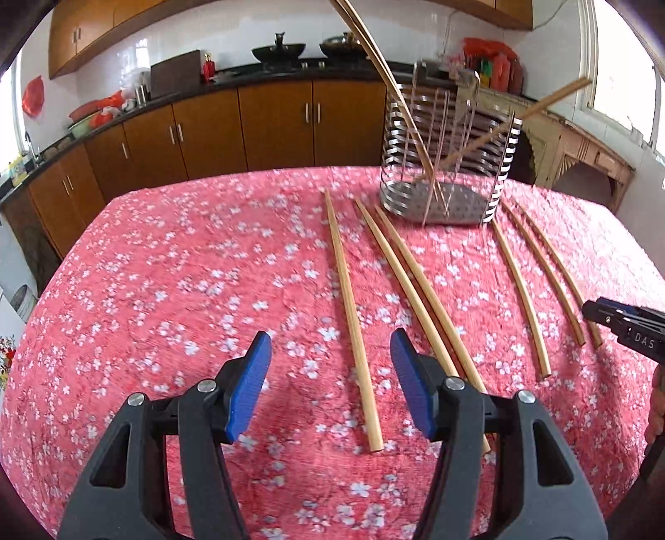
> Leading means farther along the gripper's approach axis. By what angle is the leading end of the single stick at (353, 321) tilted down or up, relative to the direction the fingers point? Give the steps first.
Ends: upper (326, 190); lower (377, 451)
Axis, lower to upper (right, down, forward): [-0.11, -0.70, 0.71]
Fingers: [-0.01, -0.26, 0.96]
Result: 29 deg up
